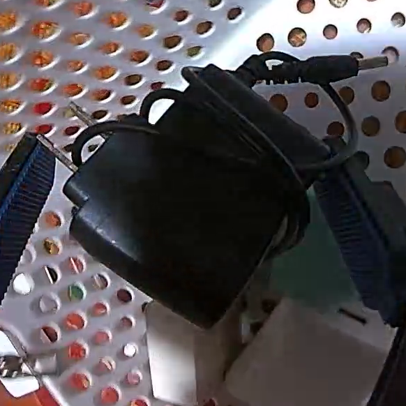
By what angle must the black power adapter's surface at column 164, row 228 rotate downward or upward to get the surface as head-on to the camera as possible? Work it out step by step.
Normal (right, down, forward): [0.19, -0.32, -0.93]
Result: Turn it down by 15 deg

